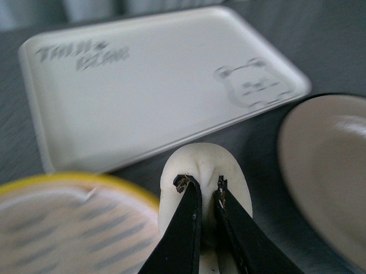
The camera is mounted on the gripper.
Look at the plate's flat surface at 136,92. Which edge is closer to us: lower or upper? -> the lower edge
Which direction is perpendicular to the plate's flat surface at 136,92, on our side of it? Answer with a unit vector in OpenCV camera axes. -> [0.11, -0.60, -0.79]
